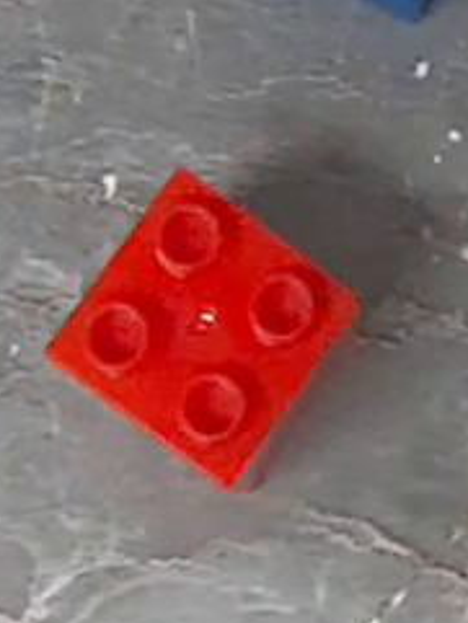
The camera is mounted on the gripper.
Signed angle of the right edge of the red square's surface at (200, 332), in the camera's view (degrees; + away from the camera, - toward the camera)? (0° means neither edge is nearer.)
-7
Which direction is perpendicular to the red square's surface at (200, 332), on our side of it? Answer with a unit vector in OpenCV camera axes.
(-0.10, -0.09, -0.99)
